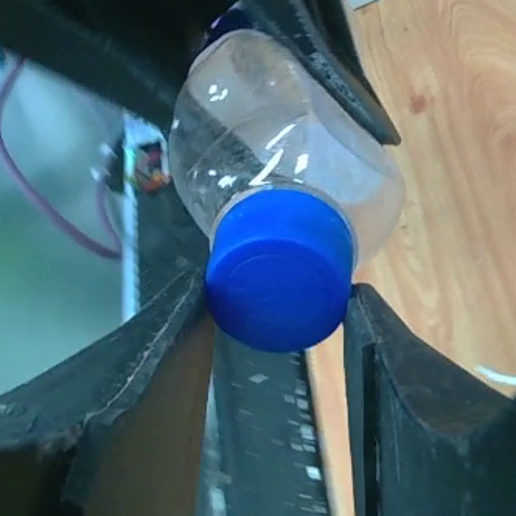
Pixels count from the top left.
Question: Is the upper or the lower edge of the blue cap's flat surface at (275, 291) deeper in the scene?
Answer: Lower.

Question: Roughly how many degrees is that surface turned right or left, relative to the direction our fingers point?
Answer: Left by 3°.

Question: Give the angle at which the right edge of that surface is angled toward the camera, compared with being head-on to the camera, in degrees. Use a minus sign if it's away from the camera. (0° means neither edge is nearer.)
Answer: 6

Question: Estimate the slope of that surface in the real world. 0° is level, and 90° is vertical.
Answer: 56°.

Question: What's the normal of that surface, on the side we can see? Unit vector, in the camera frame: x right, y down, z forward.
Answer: [-0.12, 0.44, -0.89]

